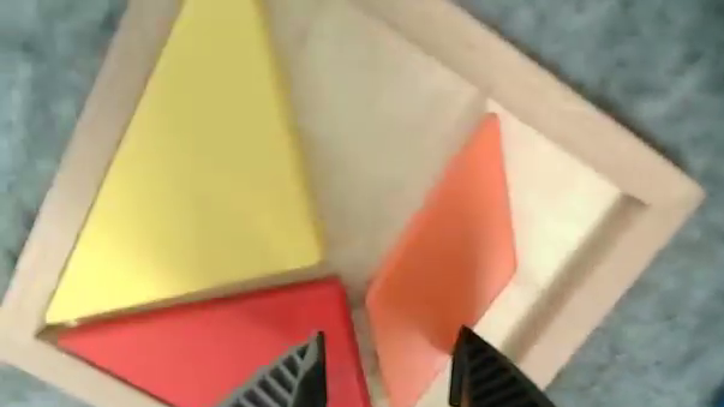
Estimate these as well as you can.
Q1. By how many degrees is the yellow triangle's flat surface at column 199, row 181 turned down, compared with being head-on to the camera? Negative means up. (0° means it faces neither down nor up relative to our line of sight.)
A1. 13

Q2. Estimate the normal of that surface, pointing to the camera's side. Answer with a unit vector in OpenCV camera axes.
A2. [-0.05, 0.24, -0.97]

